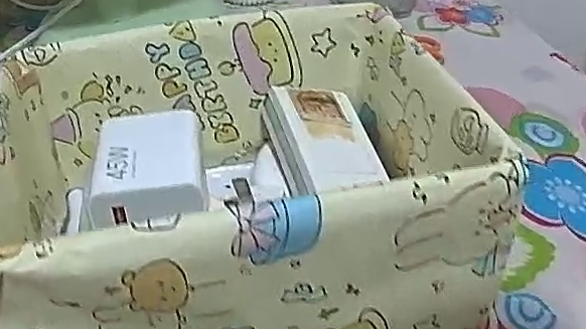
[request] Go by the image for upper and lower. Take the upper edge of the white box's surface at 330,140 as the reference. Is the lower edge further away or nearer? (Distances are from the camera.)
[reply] nearer
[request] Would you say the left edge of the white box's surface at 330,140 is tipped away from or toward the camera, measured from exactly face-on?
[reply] toward the camera
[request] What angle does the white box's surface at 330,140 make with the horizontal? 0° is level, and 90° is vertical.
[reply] 21 deg
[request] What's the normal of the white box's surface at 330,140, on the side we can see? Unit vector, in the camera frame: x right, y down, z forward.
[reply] x=0.34, y=-0.68, z=-0.65
